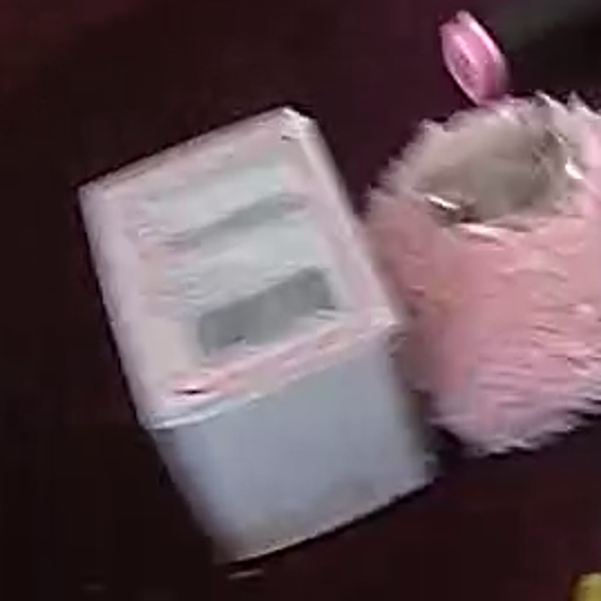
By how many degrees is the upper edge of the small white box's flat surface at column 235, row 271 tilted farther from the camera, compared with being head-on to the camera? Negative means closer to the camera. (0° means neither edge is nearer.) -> 41
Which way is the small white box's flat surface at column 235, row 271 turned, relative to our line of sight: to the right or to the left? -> to the left
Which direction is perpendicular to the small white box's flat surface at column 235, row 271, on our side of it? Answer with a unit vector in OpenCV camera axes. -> (-0.18, -0.62, -0.76)
